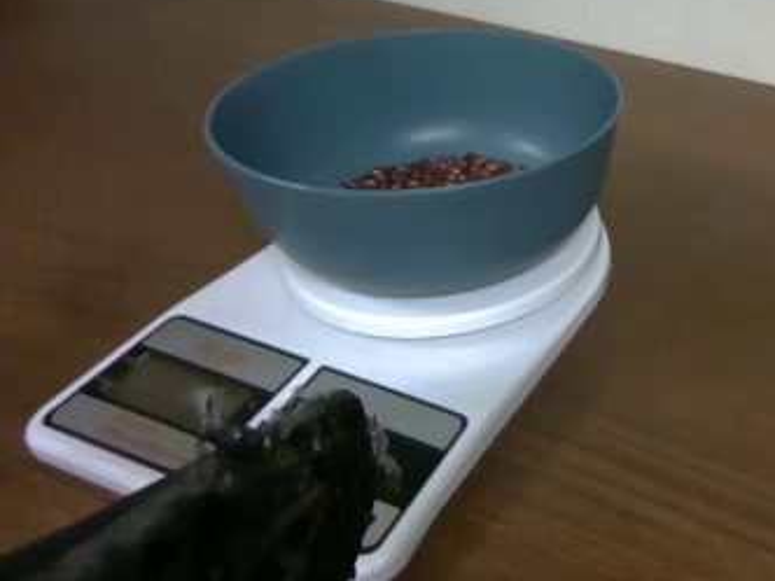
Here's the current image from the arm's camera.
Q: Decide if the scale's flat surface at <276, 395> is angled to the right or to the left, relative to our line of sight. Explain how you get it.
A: Normal (right, down, forward): x=-0.20, y=-0.72, z=-0.66
Result: To the left.
